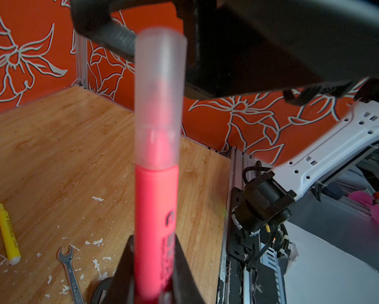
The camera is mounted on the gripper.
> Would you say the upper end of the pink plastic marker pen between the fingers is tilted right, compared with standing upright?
No.
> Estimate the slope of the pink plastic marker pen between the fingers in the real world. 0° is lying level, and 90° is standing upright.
58 degrees.
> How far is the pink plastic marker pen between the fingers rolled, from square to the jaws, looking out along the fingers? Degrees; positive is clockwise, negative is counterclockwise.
-1
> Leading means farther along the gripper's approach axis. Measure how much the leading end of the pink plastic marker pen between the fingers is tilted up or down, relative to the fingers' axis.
74 degrees up.
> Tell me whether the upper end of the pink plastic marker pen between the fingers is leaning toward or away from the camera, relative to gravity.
Away from the camera.
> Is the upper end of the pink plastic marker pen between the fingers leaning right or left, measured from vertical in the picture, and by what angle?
0 degrees.
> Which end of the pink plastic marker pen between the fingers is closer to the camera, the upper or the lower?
The upper end.
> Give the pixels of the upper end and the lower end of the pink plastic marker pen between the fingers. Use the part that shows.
155,28 and 157,302
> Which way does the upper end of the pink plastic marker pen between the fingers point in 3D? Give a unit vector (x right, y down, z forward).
(0.03, -0.98, -0.22)
